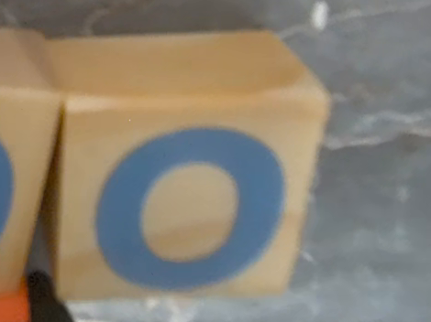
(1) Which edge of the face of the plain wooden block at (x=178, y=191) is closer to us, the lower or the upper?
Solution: upper
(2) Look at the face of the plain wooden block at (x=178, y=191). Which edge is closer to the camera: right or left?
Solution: left
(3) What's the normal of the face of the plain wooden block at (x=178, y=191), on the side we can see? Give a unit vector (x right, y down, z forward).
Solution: [0.35, 0.62, -0.70]
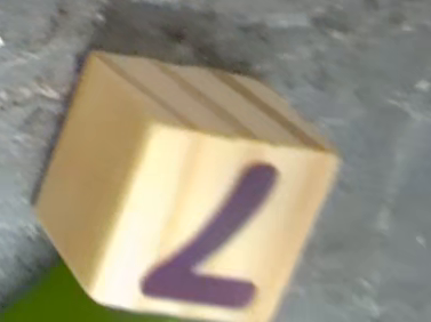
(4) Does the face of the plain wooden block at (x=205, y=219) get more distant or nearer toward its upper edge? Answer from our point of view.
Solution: nearer
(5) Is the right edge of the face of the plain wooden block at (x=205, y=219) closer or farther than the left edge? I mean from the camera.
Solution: farther
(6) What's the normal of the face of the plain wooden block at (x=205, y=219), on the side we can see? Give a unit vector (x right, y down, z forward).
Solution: [0.56, 0.61, -0.56]
